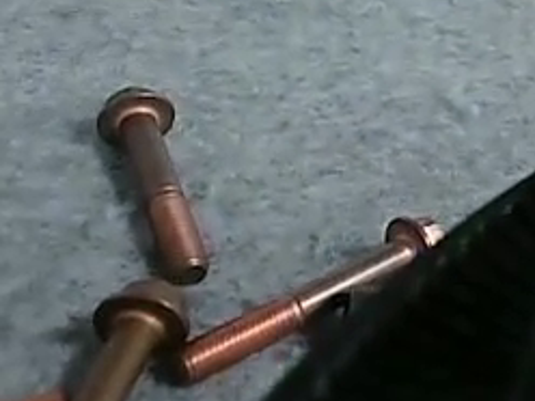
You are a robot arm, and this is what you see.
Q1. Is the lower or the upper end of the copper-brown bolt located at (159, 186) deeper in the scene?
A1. upper

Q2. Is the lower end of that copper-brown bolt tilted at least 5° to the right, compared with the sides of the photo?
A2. yes

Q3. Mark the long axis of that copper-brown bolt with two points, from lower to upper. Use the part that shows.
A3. (192, 284) and (125, 88)

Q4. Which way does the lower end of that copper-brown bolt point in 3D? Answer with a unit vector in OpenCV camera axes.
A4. (0.29, 0.63, -0.72)

